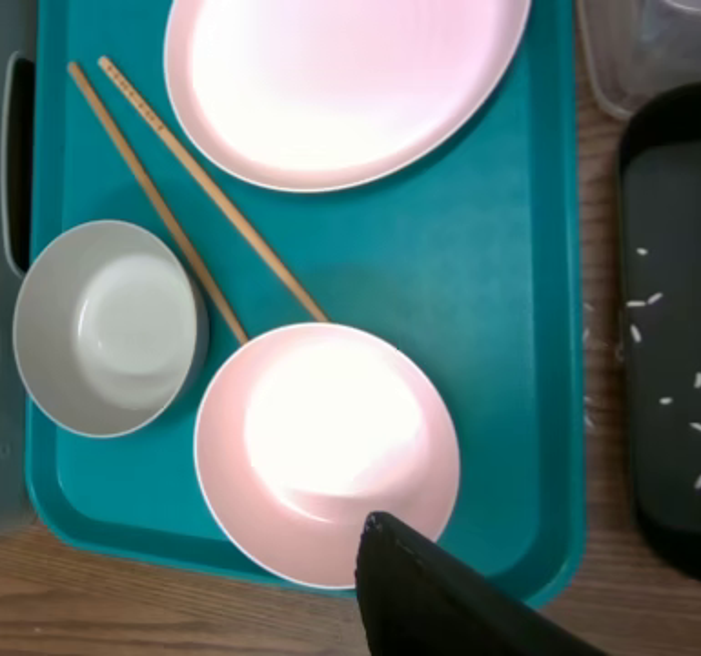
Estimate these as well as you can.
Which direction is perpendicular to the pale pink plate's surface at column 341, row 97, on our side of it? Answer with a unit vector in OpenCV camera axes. (-0.15, -0.09, -0.98)
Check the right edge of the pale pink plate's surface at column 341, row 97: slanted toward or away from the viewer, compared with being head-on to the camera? Toward
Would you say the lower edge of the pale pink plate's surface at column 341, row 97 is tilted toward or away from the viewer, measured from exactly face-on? Toward
